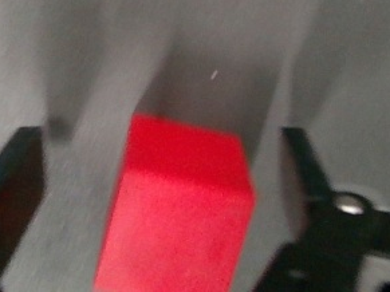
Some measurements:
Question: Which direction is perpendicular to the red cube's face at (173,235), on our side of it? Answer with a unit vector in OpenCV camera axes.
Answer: (0.05, 0.39, -0.92)

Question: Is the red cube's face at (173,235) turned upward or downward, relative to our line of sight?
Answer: Down

